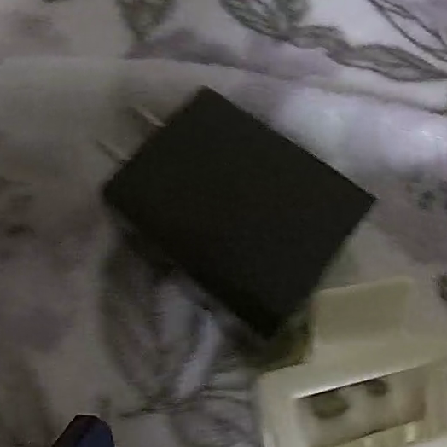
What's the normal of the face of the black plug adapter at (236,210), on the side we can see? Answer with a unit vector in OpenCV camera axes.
(-0.02, -0.38, -0.92)
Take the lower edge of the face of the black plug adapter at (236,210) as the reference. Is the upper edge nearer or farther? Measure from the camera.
farther
